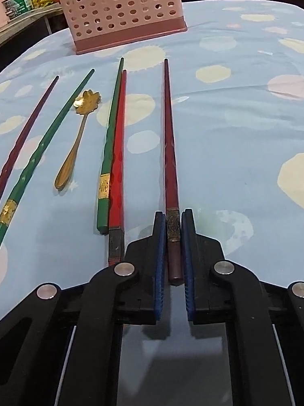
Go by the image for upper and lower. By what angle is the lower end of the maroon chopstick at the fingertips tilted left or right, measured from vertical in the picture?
right by 3°
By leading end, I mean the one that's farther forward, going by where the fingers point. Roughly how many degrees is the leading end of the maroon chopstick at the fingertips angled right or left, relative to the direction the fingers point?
left by 3°
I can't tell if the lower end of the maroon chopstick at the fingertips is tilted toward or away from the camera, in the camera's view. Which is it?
toward the camera
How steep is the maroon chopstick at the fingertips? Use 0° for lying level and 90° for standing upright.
3°
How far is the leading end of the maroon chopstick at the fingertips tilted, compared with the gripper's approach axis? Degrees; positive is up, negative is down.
28
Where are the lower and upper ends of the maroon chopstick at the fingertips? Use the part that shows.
(175,285) and (165,59)
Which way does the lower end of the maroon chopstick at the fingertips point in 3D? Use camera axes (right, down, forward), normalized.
[-0.02, 0.80, -0.60]
